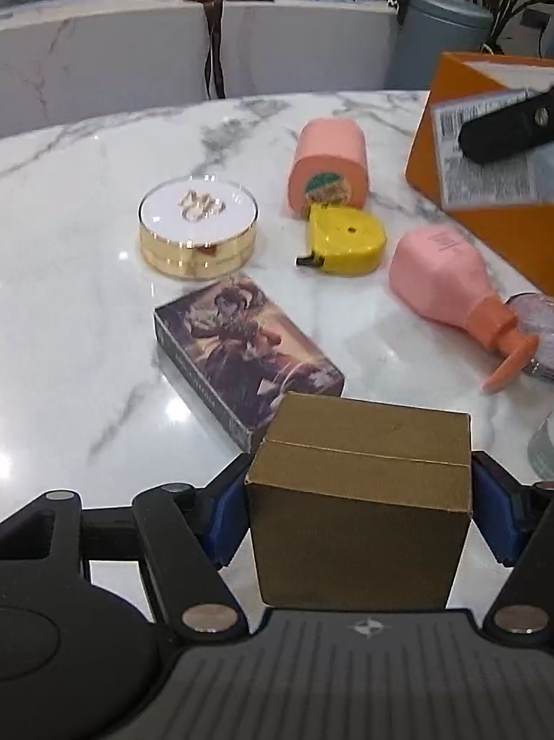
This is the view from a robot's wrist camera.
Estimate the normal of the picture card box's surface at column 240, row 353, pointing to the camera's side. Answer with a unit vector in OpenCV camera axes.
[0.08, -0.62, -0.78]
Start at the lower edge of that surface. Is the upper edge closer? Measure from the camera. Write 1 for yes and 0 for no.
0
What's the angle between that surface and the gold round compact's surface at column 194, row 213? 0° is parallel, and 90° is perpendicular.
2°
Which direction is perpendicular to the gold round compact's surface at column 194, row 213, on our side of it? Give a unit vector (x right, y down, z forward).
[0.09, -0.60, -0.80]
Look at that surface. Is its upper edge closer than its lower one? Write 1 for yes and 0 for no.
0
